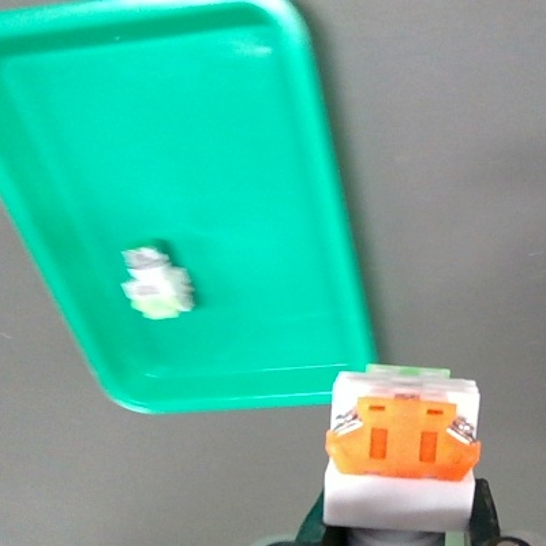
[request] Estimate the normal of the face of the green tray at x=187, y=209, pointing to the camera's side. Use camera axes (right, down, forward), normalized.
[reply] x=-0.32, y=0.40, z=-0.86
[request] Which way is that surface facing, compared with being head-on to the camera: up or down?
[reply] down
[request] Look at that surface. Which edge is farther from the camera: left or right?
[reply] the left edge
